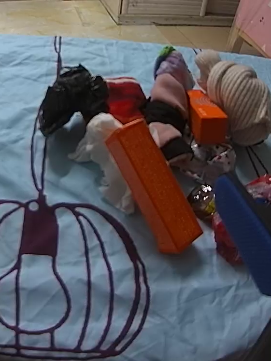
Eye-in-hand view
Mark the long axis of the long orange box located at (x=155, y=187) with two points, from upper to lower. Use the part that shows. (x=122, y=126) and (x=186, y=248)
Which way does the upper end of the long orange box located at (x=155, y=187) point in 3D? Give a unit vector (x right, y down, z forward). x=-0.46, y=-0.88, z=-0.11
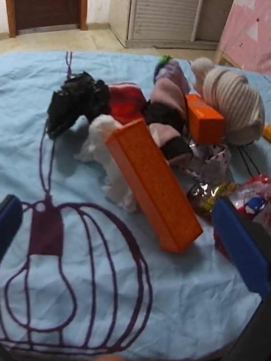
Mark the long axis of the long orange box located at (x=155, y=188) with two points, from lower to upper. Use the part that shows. (x=187, y=248) and (x=122, y=127)
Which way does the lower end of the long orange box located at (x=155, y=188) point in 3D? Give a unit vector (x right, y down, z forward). x=0.47, y=0.87, z=0.12
